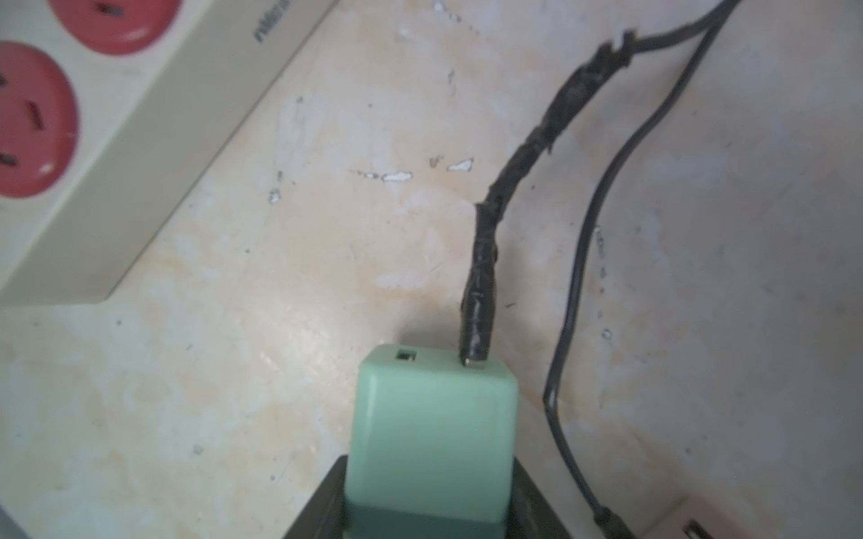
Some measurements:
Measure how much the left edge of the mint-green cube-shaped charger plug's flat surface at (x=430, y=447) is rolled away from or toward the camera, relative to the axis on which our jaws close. away by 1 deg
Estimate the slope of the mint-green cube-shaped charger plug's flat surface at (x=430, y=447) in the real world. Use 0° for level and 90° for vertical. 5 deg
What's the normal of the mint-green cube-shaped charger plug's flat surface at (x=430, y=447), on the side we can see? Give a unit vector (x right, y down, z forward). [-0.01, -0.08, -1.00]
